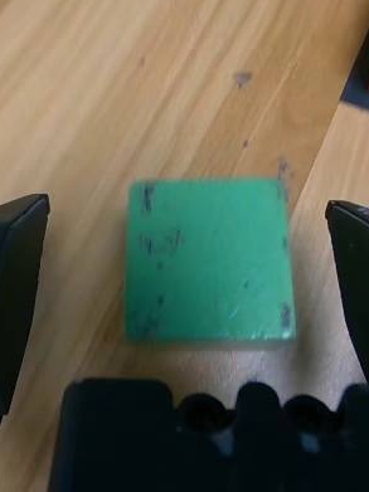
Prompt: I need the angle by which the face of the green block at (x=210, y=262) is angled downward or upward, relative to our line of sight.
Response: 14 degrees up

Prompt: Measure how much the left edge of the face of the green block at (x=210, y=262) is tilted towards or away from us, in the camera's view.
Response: 0 degrees

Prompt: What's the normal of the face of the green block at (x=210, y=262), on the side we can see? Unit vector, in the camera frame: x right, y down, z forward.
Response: (-0.05, -0.27, -0.96)

